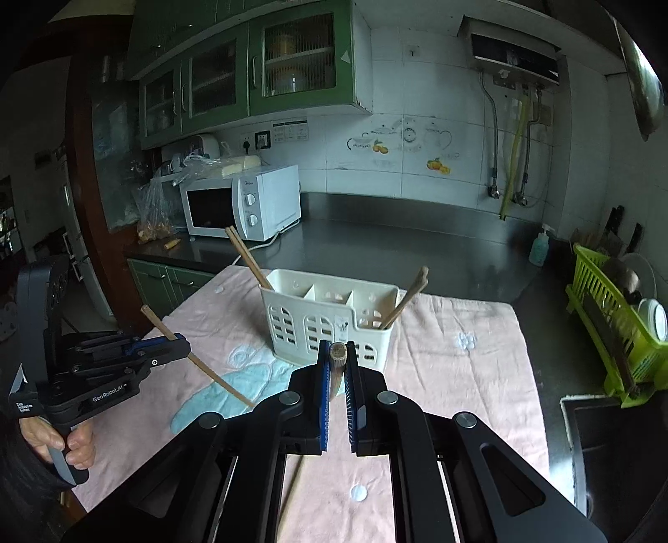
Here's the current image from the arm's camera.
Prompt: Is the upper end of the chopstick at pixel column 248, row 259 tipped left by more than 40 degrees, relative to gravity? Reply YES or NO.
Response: NO

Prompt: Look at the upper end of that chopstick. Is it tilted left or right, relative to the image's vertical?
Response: left

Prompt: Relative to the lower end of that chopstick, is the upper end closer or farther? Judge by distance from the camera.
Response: closer

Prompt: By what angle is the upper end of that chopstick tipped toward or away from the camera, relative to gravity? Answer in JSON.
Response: {"direction": "away", "degrees": 15}

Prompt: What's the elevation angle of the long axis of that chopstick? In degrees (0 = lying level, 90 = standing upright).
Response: 63 degrees

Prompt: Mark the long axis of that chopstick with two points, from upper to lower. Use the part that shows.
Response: column 227, row 226 and column 270, row 291

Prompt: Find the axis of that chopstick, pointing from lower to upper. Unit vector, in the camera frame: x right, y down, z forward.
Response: x=-0.46, y=-0.82, z=-0.35

